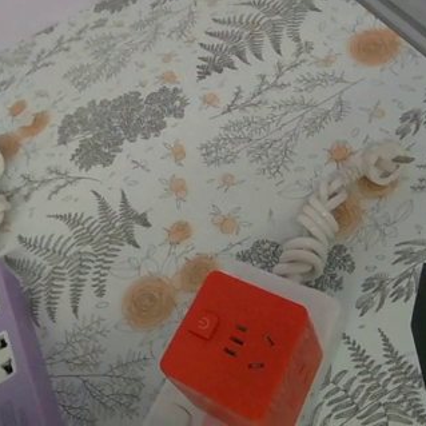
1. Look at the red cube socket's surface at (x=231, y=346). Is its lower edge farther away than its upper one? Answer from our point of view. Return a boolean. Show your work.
Normal (right, down, forward): x=-0.23, y=-0.52, z=-0.82
Result: False
